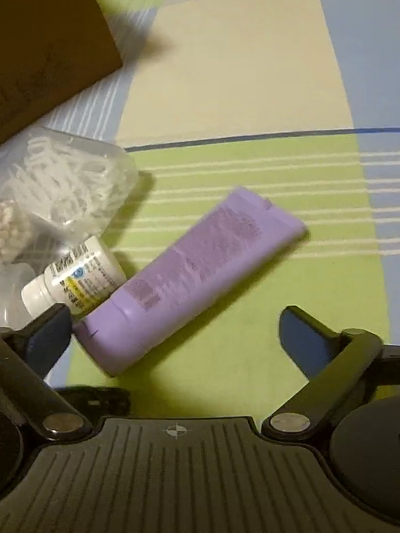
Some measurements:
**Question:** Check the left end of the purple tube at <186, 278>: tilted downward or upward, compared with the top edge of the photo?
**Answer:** Down

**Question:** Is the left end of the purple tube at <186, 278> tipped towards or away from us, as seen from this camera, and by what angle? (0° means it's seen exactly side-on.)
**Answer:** Towards by 18°

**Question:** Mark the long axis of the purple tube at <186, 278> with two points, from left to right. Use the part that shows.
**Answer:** <89, 355> and <282, 197>

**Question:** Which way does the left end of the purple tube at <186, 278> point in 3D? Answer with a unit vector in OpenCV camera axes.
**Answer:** x=-0.73, y=0.60, z=-0.32

